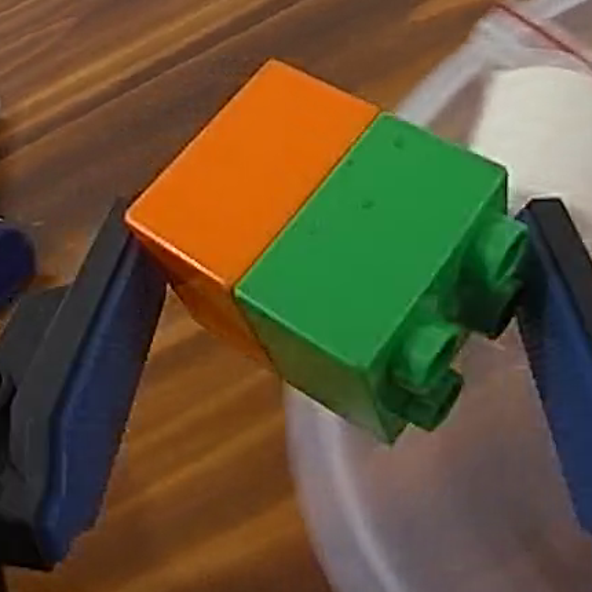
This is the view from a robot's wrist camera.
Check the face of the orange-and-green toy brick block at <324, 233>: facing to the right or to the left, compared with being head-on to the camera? left
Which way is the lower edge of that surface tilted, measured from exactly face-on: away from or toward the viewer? toward
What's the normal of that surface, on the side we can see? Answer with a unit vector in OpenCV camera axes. (-0.17, -0.42, -0.89)
